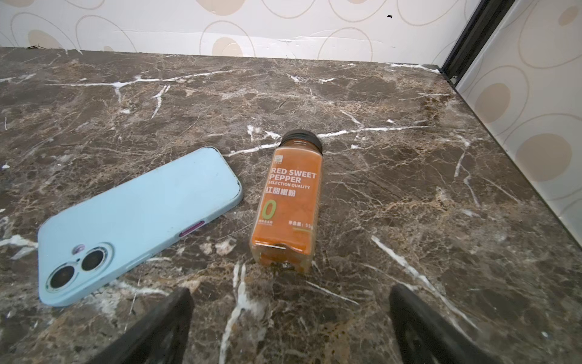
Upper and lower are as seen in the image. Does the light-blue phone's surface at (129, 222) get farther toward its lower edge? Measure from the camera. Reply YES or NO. NO
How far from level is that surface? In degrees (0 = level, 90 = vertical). 0°
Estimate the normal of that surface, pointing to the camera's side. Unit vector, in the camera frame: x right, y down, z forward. (0.03, -0.59, -0.80)
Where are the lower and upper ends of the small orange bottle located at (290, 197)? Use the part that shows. (277, 268) and (303, 129)
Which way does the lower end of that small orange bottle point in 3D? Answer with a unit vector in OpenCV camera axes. (-0.17, 0.81, -0.56)
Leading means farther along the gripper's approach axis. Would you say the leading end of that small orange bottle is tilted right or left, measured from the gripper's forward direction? Right
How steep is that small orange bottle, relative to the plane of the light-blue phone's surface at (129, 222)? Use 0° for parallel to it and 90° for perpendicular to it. 2°
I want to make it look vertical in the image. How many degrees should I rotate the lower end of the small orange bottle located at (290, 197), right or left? Turn it right by 10°
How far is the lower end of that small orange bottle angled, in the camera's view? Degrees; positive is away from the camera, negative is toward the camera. -34
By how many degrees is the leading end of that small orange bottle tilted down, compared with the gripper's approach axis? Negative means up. -28
